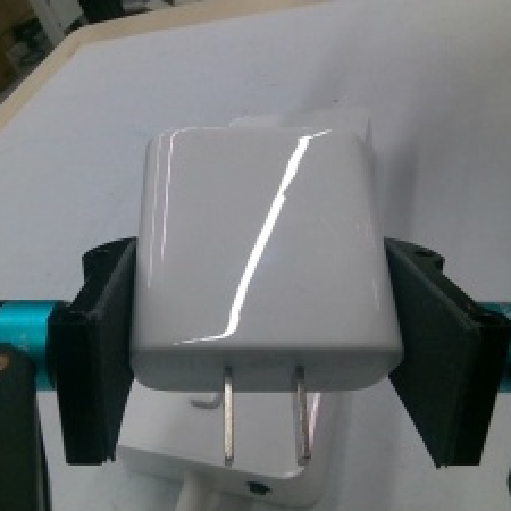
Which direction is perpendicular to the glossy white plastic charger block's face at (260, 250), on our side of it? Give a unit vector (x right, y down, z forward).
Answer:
x=0.05, y=-0.49, z=-0.87
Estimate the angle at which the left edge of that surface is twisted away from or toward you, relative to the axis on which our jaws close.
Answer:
2 degrees away
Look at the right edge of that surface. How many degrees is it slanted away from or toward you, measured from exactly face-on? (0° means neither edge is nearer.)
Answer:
4 degrees away
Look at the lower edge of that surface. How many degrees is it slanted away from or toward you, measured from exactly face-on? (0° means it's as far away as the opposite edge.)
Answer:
30 degrees toward
